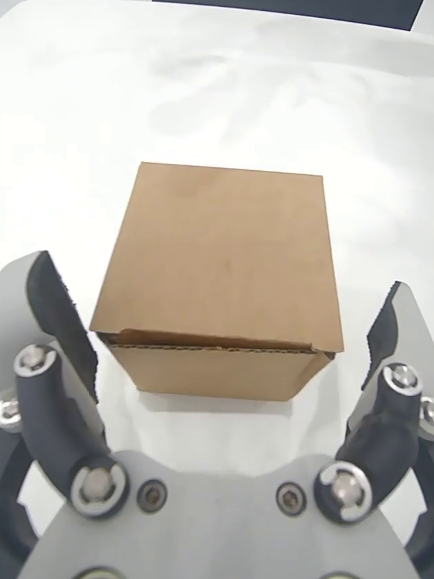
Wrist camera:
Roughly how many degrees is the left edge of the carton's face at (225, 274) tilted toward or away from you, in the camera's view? 4° toward me
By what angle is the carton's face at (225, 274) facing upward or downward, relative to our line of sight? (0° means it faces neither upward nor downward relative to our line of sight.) 31° upward
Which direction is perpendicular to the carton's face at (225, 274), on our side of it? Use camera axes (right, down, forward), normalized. [0.04, -0.47, -0.88]
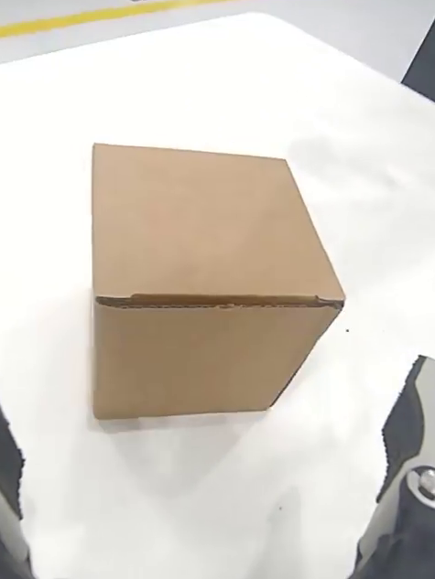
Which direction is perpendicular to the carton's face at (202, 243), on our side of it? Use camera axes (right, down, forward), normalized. [0.22, -0.63, -0.75]
